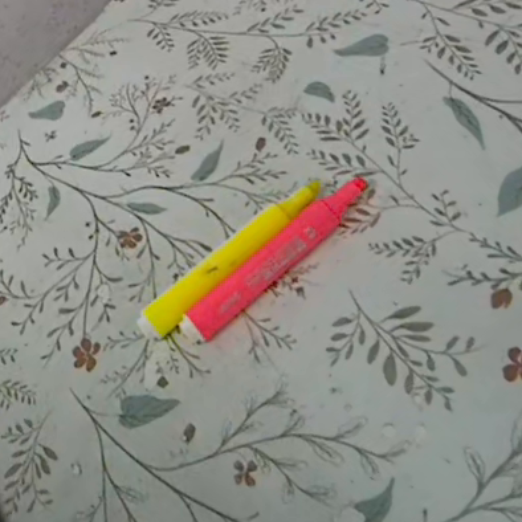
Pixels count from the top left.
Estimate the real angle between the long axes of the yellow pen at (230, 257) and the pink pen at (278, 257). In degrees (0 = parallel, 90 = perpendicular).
1 degree
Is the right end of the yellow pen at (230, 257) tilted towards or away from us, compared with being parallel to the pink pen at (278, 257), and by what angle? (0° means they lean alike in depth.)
0 degrees
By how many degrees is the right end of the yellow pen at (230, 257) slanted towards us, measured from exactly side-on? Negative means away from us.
-9
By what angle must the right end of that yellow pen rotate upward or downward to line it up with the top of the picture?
turn it 40 degrees down
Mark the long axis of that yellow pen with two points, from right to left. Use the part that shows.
(317, 183) and (144, 328)
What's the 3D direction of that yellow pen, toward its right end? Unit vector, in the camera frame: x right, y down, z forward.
x=0.75, y=-0.63, z=0.18
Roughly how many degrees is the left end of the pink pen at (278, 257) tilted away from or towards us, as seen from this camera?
11 degrees towards
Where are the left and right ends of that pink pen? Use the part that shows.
(193, 331) and (365, 180)
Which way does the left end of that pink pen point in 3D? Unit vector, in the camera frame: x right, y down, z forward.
x=-0.74, y=0.65, z=-0.18
